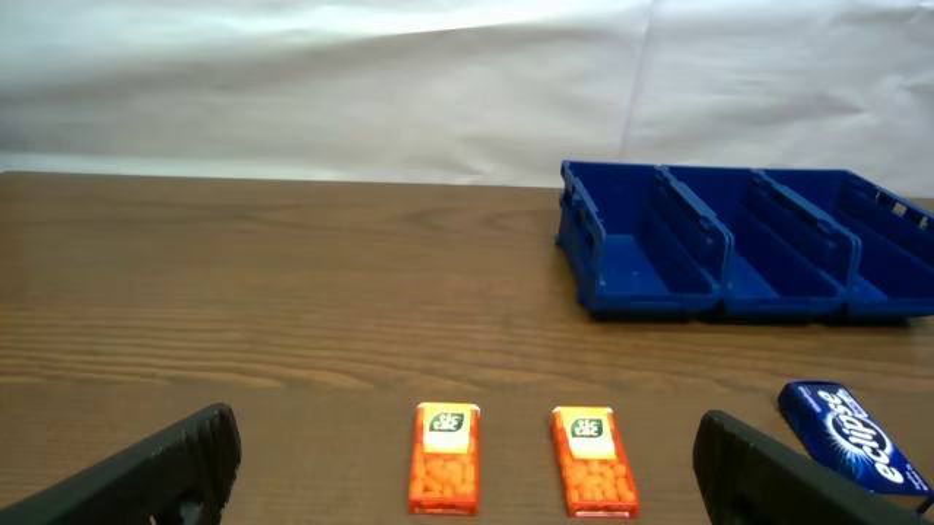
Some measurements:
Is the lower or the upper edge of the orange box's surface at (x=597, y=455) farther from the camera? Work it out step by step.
Normal (right, down, forward): x=0.02, y=-0.81, z=-0.59
Result: Upper
